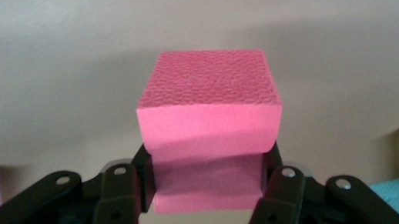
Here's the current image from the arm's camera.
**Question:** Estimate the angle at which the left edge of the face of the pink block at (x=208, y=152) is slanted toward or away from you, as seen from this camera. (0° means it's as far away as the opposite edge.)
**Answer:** 2° away

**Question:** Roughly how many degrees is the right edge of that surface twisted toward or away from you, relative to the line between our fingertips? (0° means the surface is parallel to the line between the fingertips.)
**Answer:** 2° away

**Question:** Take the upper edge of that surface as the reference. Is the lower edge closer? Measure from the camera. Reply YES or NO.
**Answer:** NO

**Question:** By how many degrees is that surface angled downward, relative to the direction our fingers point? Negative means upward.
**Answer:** 17

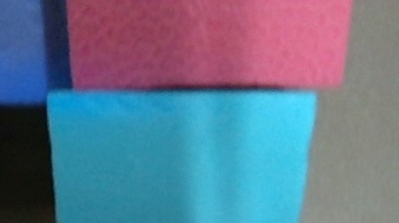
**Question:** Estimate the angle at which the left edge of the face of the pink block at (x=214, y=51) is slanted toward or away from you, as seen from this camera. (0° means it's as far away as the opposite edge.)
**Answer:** 0°

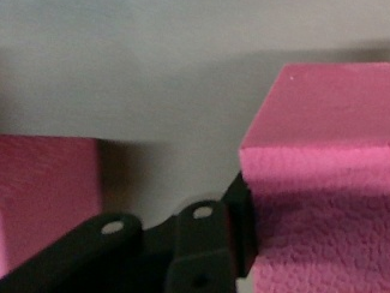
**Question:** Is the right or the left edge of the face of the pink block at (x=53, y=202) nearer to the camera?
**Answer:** left

